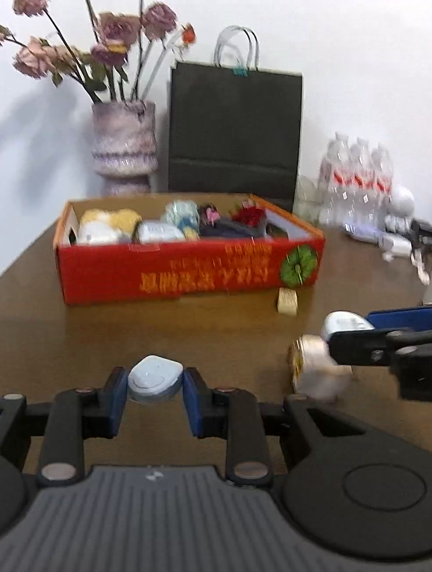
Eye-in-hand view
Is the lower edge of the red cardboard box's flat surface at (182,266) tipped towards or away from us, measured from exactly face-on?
Away
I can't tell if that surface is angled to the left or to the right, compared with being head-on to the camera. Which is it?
Right
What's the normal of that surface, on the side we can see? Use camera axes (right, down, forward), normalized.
(0.33, 0.50, -0.80)
